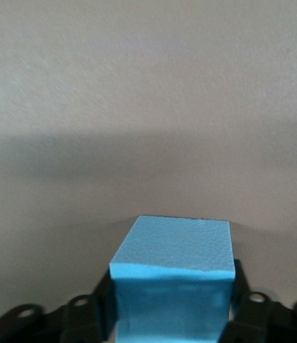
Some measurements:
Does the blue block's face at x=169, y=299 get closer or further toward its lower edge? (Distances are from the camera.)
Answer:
further
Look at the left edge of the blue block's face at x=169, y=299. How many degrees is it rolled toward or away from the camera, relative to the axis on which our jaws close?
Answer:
2 degrees away from the camera
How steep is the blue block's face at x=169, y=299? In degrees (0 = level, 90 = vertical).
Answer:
3 degrees
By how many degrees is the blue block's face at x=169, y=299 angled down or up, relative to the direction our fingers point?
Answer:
7 degrees down
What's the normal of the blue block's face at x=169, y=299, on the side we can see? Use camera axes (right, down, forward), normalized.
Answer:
(-0.18, 0.24, -0.95)
